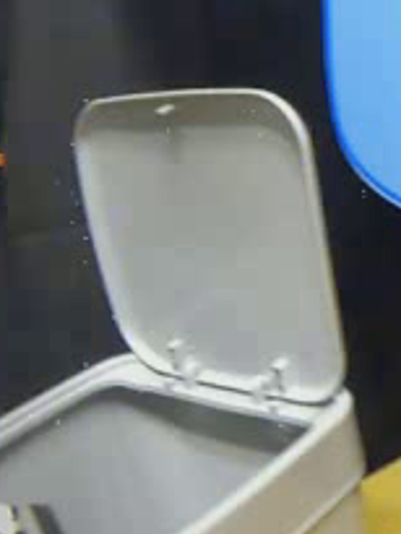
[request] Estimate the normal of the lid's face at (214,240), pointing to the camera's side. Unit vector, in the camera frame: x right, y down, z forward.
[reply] (-0.72, 0.31, -0.62)
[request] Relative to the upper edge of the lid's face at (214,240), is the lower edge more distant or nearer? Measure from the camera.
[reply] More distant.
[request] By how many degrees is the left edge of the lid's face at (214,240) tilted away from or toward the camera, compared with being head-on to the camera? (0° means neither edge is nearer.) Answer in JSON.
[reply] {"direction": "away", "degrees": 48}
